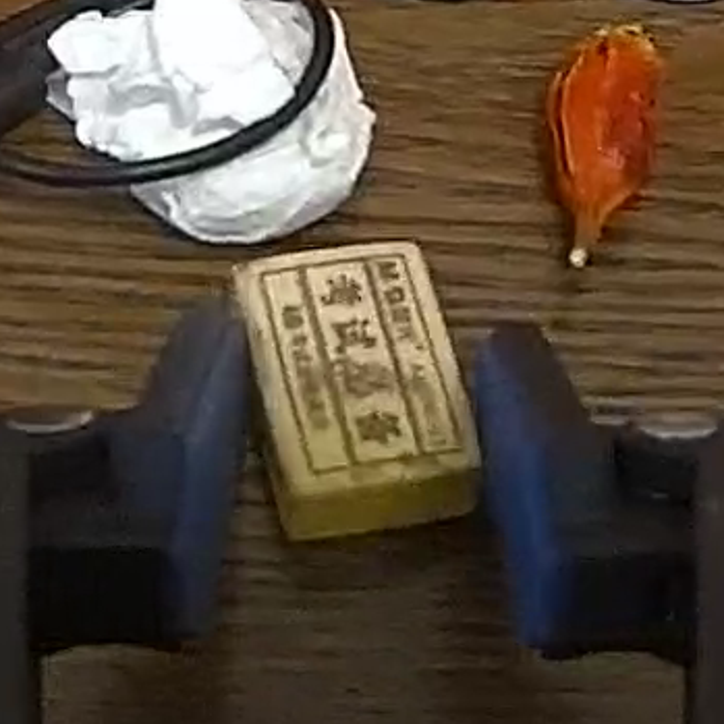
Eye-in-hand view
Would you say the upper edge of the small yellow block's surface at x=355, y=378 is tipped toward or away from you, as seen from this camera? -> Away
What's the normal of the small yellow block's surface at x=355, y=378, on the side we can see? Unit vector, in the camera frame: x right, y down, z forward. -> x=0.04, y=-0.51, z=-0.86
